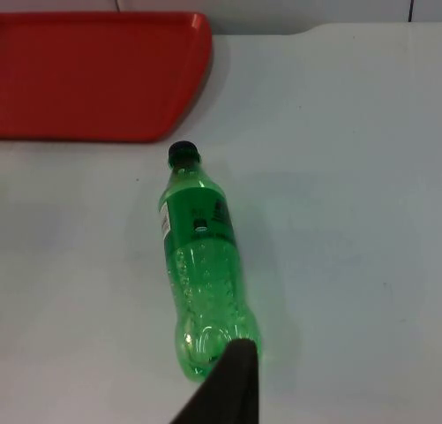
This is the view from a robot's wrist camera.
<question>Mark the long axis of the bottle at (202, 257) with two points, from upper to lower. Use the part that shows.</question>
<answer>(183, 141) and (222, 375)</answer>
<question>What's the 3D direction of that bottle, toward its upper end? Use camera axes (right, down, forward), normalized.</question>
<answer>(-0.14, -0.67, 0.73)</answer>
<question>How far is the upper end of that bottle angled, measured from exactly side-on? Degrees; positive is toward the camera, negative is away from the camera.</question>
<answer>-45</answer>
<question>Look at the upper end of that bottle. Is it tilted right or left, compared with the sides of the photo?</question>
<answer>left</answer>
